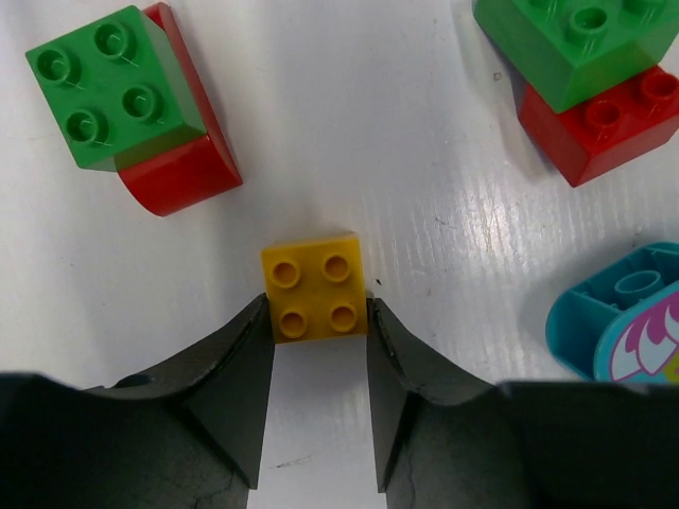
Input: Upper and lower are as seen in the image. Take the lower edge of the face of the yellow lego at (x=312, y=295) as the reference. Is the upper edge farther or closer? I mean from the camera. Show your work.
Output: Normal (right, down, forward): [-0.05, 0.10, -0.99]
Result: Closer
